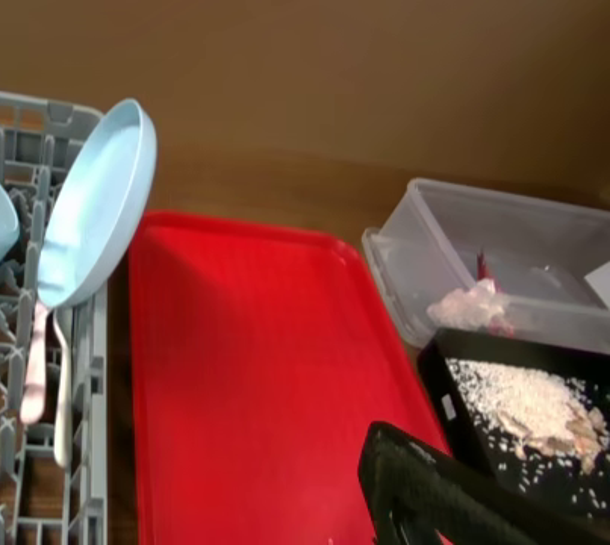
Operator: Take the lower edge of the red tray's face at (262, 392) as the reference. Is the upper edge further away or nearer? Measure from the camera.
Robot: Further away.
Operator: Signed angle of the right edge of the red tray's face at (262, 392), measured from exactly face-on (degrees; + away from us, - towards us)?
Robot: 27
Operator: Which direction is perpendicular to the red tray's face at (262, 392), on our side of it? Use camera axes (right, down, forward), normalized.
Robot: x=0.44, y=-0.64, z=-0.63
